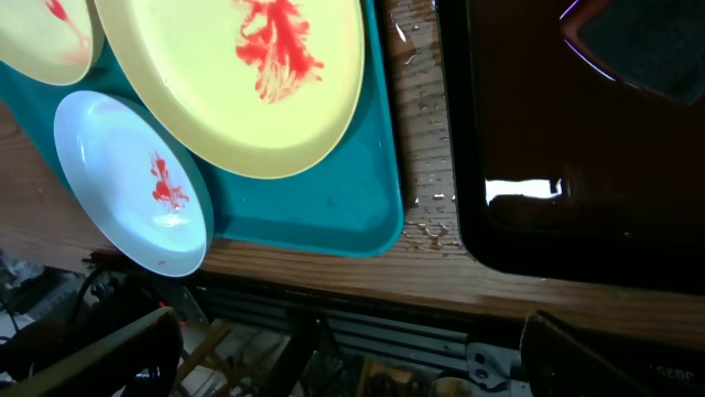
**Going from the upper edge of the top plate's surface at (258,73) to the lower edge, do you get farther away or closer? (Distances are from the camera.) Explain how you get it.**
Normal (right, down, forward): x=-0.39, y=0.53, z=-0.75
Result: Farther away.

